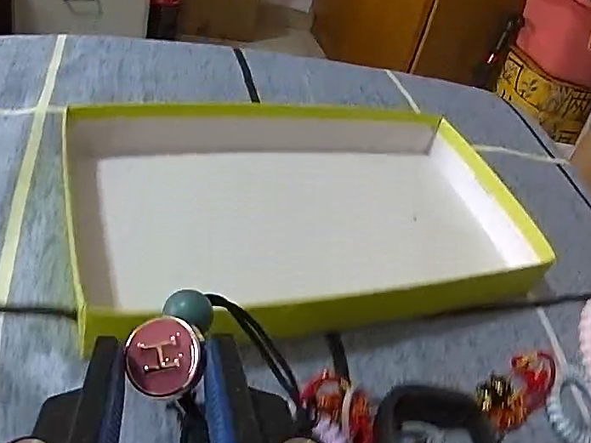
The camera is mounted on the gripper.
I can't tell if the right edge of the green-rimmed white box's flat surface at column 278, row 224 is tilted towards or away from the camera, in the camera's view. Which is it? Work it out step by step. Normal (right, down, forward): [0.28, -0.72, -0.64]
Result: away
